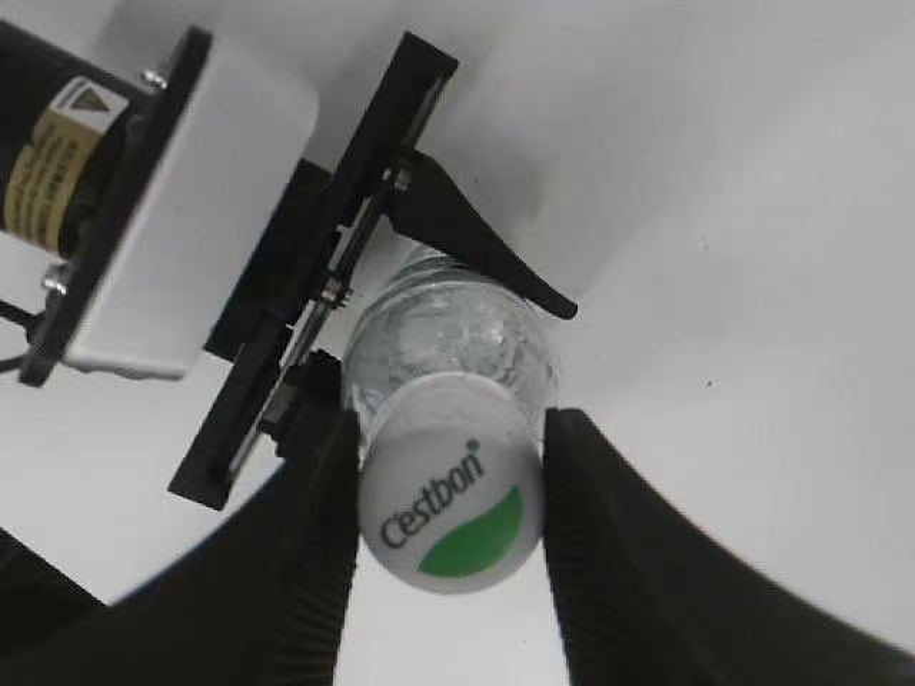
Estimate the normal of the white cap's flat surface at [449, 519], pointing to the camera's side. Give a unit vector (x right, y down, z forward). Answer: x=0.03, y=0.16, z=-0.99
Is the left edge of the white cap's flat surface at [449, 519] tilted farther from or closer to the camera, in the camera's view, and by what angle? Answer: 1° closer
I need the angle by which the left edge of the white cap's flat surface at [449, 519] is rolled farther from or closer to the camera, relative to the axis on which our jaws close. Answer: 1° closer
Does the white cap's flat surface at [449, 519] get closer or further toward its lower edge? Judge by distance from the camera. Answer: further
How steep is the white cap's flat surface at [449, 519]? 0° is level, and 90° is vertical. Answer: 3°
